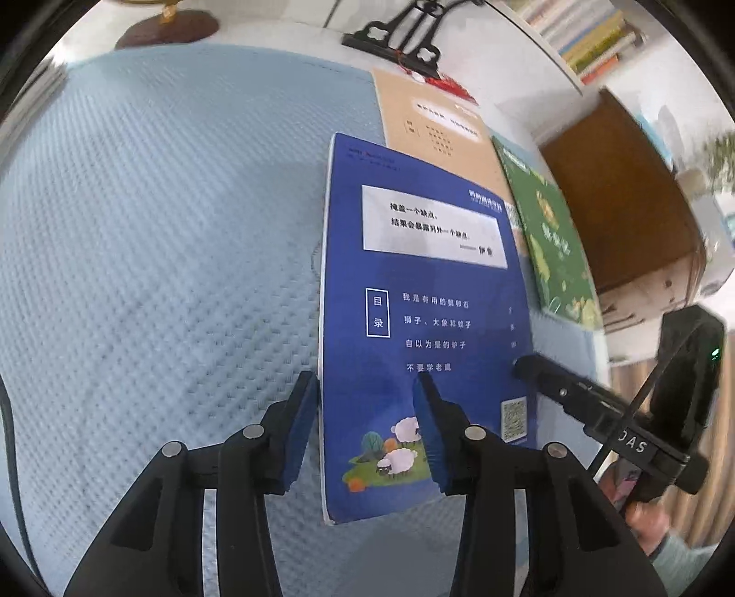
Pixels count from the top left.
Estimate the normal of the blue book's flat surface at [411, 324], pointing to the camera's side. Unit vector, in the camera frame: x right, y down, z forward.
(0.38, -0.30, -0.88)
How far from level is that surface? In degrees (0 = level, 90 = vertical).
3 degrees
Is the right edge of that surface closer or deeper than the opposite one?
deeper
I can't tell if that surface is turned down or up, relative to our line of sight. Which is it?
up
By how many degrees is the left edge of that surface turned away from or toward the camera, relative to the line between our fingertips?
toward by 21 degrees
